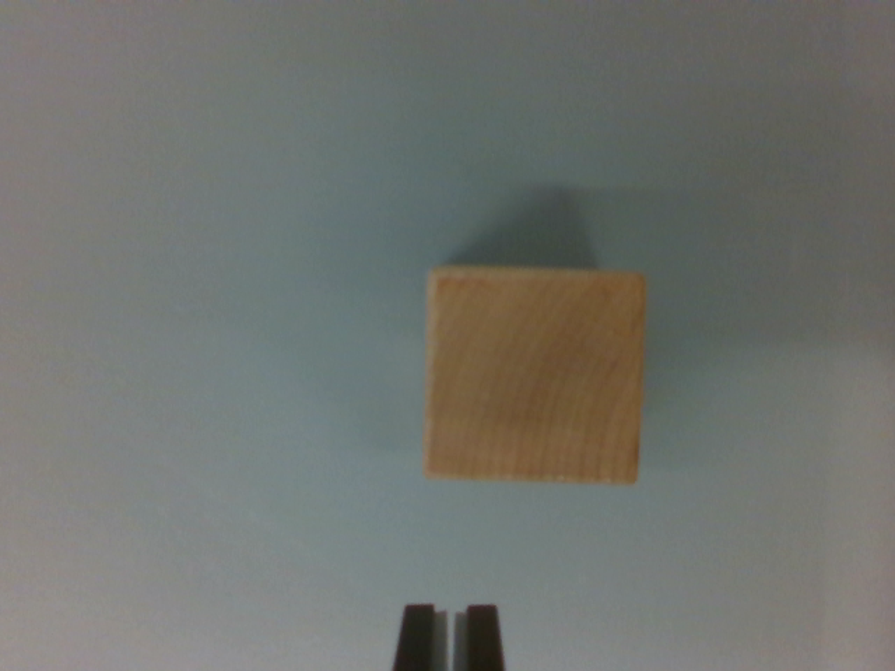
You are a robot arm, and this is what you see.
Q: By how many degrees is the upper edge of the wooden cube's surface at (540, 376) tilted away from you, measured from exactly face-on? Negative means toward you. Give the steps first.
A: Normal (right, down, forward): (0.02, 0.06, -1.00)
Result: -6
